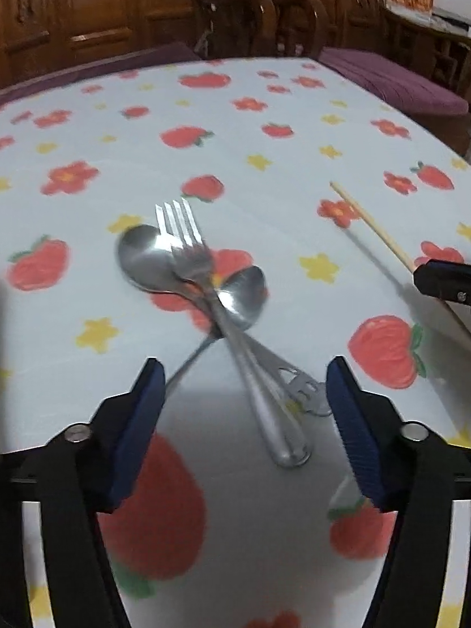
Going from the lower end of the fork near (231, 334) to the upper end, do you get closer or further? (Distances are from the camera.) further
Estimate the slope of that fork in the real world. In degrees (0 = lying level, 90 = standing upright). 5°
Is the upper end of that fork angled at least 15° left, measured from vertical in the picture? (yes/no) yes
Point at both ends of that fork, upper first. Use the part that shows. (165, 201) and (301, 464)
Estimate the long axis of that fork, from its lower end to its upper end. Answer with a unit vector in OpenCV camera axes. (-0.43, -0.81, 0.41)
